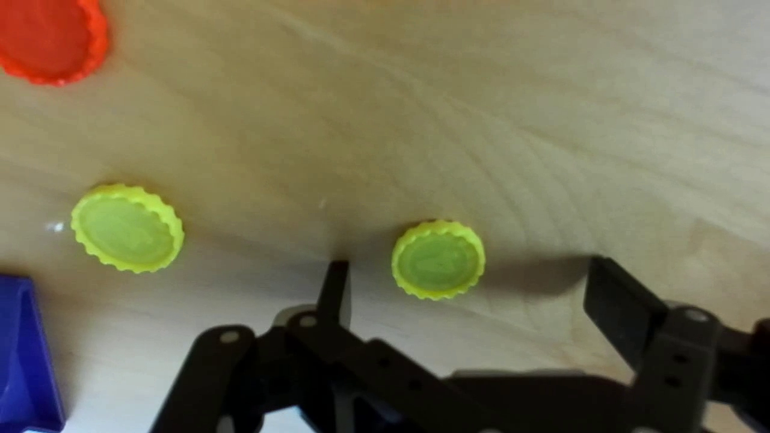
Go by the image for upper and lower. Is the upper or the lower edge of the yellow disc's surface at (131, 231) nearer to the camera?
upper
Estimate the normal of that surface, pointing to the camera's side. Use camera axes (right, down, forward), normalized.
(0.01, 0.59, -0.81)
